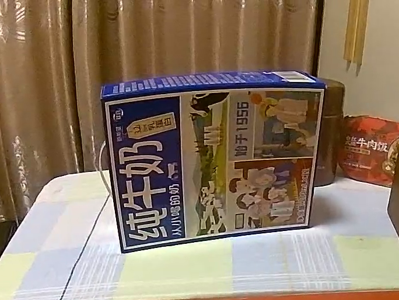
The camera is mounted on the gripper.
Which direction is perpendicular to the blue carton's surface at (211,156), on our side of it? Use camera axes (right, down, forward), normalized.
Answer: [0.16, 0.32, -0.93]
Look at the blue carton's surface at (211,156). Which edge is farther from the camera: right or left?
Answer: The right edge
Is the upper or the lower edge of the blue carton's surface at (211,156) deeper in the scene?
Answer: The lower edge
